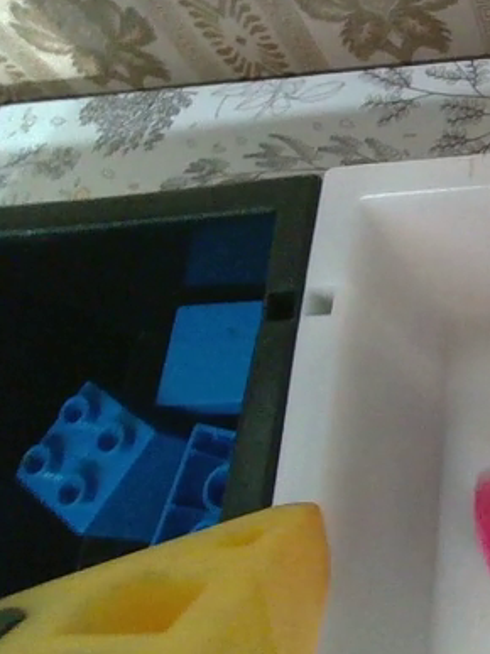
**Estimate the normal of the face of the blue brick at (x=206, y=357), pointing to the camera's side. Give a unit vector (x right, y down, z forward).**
[-0.52, -0.35, -0.78]

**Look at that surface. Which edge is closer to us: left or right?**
The right edge.

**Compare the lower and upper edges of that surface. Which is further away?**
The upper edge.

